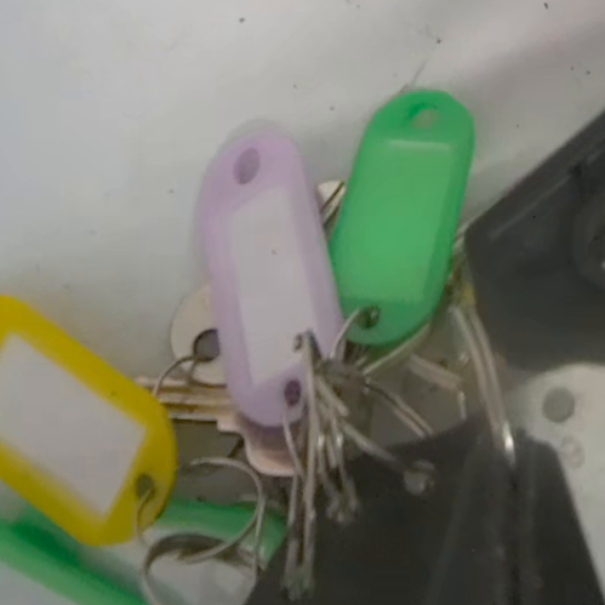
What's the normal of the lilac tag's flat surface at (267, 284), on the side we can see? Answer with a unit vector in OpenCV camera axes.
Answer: (-0.31, -0.14, -0.94)
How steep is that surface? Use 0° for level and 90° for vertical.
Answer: 17°.
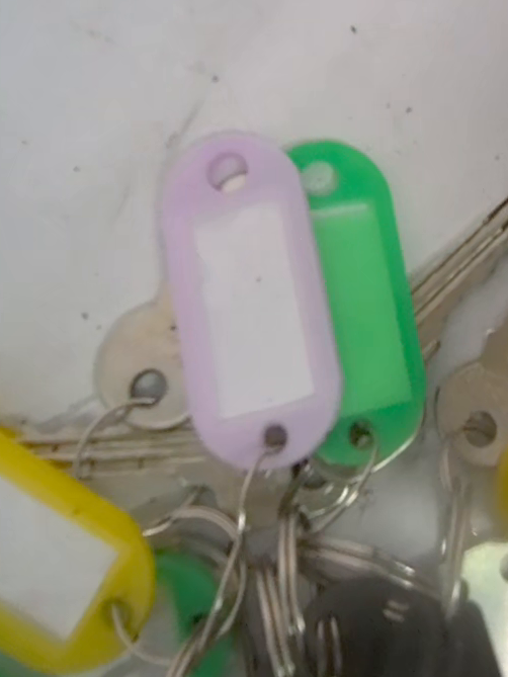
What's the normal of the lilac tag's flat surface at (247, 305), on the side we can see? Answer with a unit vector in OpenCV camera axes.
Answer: (-0.20, -0.11, -0.97)
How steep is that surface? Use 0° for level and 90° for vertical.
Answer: 7°.
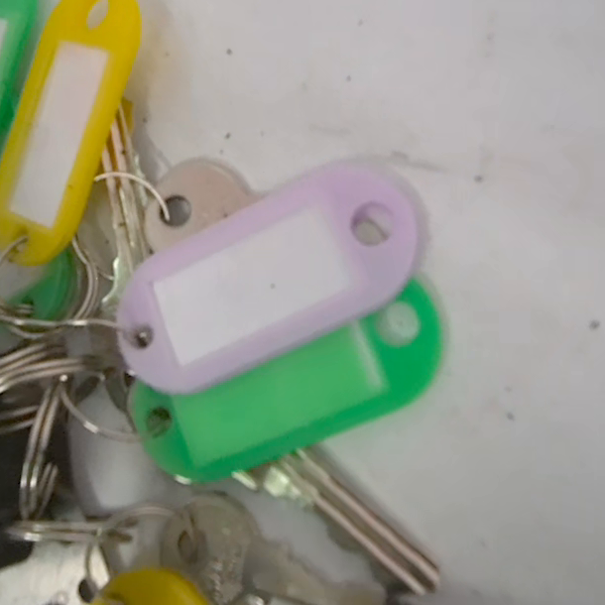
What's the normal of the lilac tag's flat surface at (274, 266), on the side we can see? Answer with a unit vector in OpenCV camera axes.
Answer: (-0.15, -0.28, -0.95)
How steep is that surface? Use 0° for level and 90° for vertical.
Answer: 13°.
